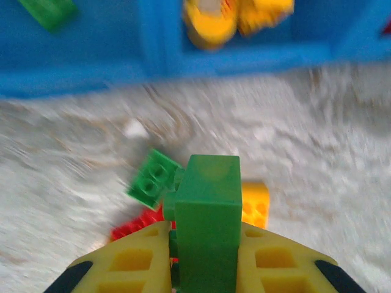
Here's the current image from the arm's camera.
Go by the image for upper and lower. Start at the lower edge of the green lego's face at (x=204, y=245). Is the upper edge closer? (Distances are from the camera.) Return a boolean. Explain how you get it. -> Normal (right, down, forward): x=-0.13, y=0.34, z=-0.93
Result: True
